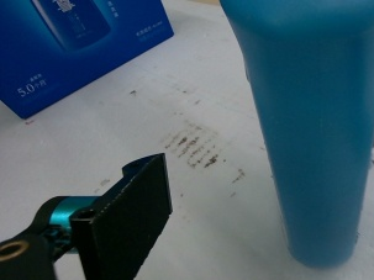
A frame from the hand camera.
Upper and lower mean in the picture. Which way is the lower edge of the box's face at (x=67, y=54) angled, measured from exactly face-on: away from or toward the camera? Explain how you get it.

Normal (right, down, forward): (0.56, 0.39, -0.73)
Result: away from the camera

